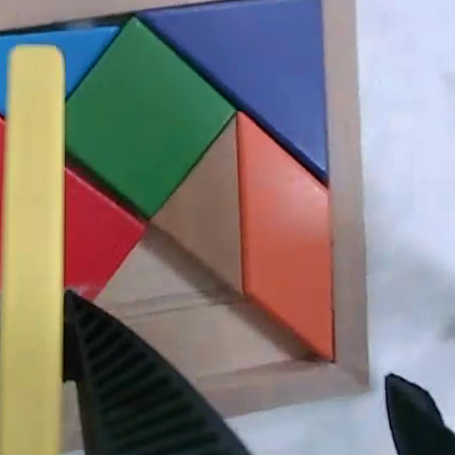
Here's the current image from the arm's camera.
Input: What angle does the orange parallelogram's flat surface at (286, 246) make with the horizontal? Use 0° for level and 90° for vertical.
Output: 1°
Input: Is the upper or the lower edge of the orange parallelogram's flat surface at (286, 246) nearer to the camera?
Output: Upper
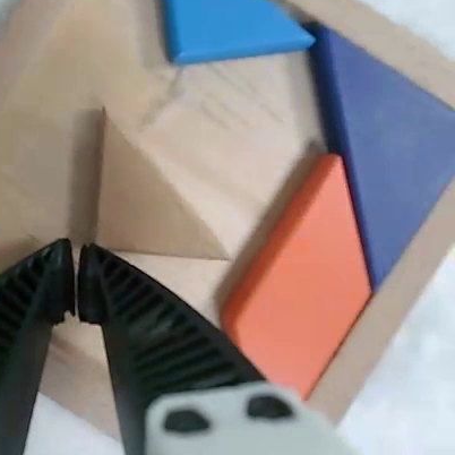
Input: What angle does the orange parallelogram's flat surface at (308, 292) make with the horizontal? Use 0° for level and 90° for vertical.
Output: 2°
